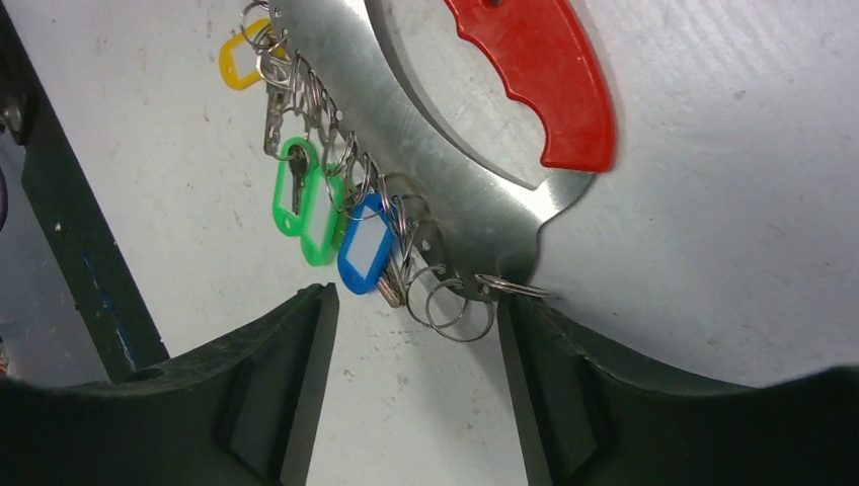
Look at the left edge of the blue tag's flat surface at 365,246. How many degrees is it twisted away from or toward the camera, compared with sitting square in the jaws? Away from the camera by 33°
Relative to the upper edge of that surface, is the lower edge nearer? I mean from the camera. Nope
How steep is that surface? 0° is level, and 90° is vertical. 3°
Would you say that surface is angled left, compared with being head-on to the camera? Yep
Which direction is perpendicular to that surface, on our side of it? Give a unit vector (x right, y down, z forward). x=-0.53, y=0.16, z=-0.83
